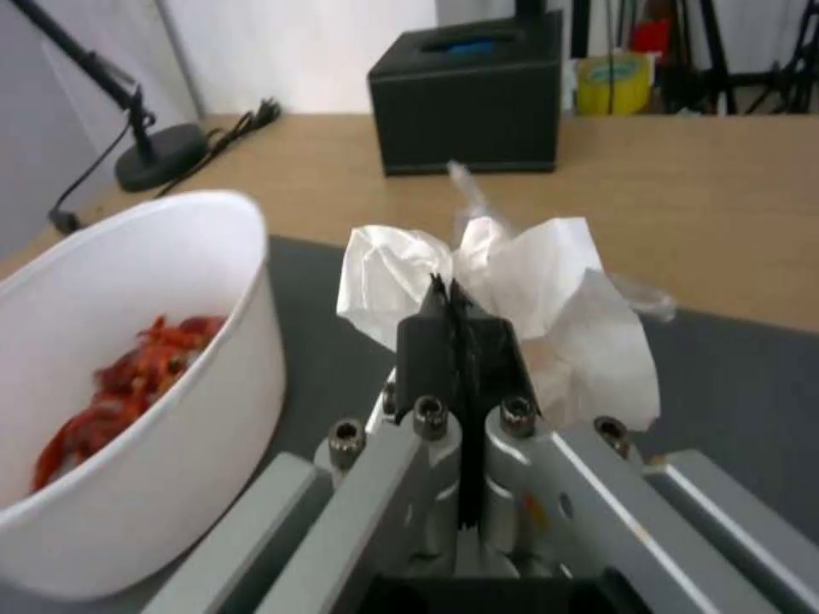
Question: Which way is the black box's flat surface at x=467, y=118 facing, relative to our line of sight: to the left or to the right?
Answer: To the left

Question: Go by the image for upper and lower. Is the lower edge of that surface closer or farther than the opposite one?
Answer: Farther

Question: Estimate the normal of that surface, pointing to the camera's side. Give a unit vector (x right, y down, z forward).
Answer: x=-0.30, y=0.65, z=-0.70

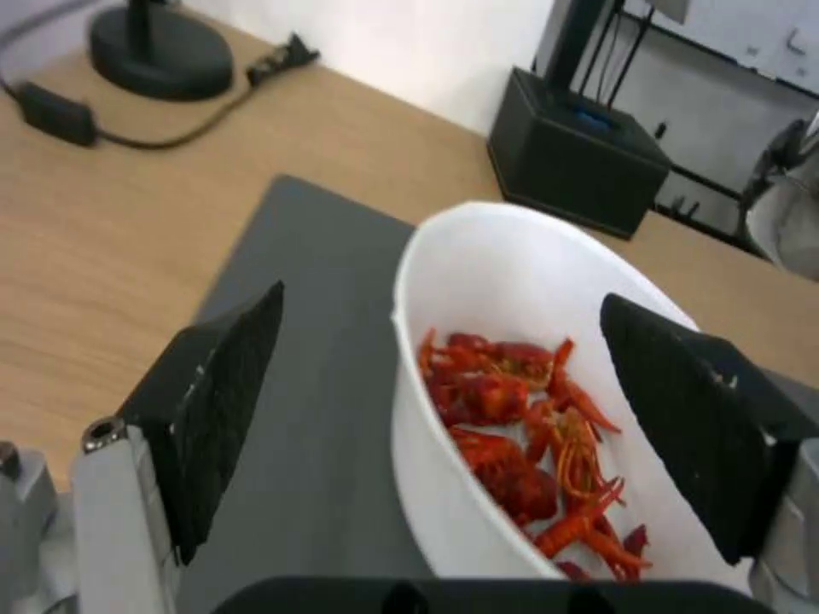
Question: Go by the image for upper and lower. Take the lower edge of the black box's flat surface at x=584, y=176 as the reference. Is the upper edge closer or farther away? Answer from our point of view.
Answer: Closer

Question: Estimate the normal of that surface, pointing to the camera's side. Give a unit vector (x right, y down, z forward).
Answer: x=0.05, y=0.66, z=-0.75

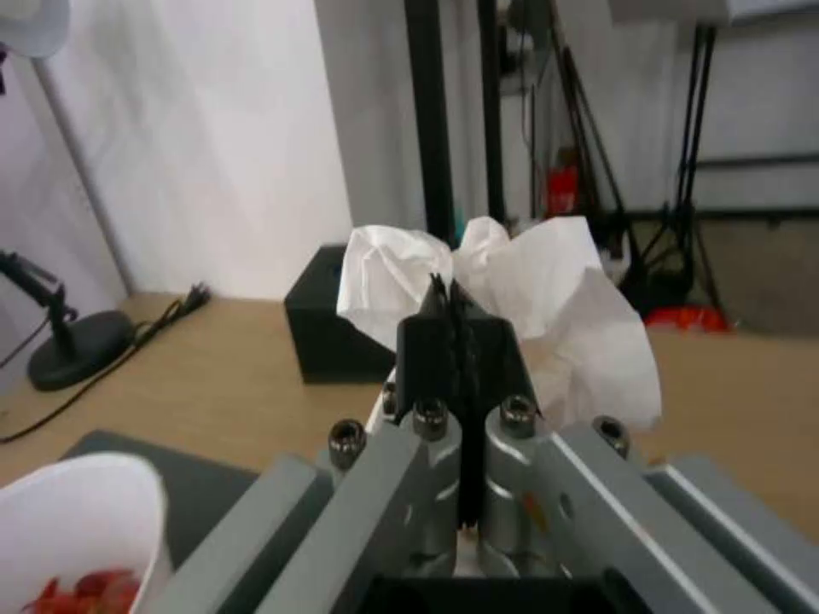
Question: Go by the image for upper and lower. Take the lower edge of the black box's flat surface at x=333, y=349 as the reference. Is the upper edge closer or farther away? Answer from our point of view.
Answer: Closer

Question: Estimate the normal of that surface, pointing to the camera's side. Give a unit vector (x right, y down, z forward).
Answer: x=-0.19, y=0.54, z=-0.82

